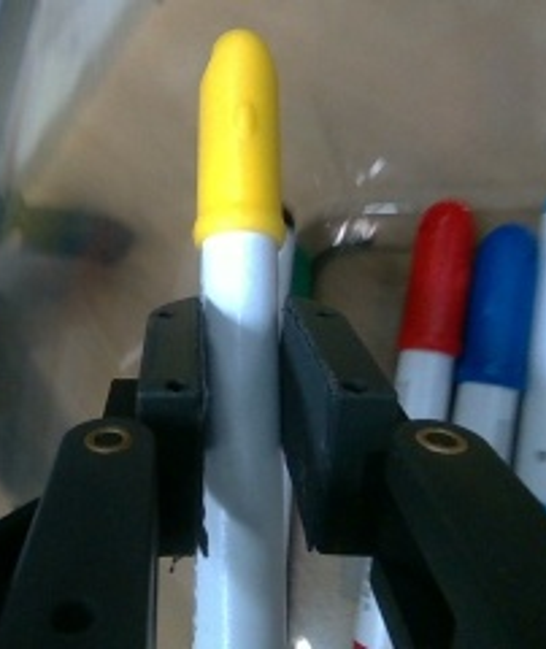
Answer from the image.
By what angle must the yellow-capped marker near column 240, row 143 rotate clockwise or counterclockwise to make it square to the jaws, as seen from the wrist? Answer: Turn it 2 deg counterclockwise
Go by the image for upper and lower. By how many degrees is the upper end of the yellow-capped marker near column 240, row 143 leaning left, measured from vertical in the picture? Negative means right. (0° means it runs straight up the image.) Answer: -1
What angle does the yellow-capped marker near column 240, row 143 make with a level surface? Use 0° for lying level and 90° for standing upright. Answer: 2 deg
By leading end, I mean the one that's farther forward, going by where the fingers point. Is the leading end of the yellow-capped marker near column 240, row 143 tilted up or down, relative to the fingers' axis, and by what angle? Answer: 59 deg up
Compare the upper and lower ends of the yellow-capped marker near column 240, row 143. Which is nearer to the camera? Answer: The lower end
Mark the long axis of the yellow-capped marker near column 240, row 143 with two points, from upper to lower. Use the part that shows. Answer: column 241, row 28 and column 238, row 247
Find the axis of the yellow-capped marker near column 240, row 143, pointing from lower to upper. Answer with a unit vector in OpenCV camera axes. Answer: (0.00, -0.97, 0.24)
